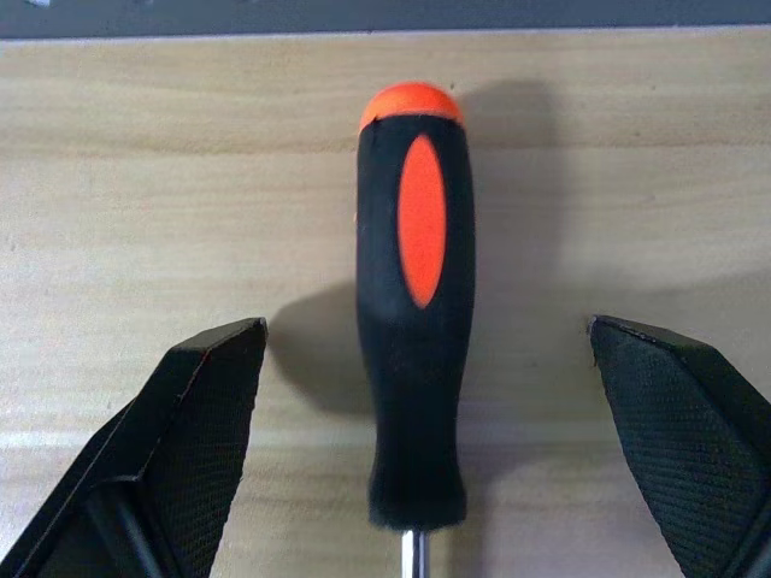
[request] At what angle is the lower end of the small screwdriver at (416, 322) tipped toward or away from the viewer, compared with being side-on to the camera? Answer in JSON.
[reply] {"direction": "toward", "degrees": 2}
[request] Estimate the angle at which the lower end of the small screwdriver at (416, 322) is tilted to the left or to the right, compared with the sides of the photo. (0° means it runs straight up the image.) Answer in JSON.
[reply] {"direction": "none", "degrees": 0}
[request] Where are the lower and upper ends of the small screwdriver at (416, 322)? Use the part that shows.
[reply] (417, 577) and (414, 82)
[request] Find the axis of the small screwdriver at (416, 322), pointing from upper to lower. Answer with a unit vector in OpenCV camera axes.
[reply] [0.00, 1.00, -0.10]
